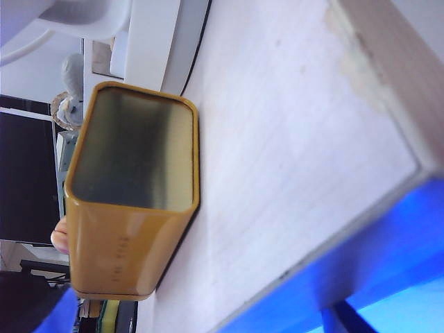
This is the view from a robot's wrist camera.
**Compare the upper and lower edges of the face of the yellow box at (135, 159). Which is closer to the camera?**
Lower.

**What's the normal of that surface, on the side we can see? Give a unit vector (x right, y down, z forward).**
[0.33, -0.59, -0.74]

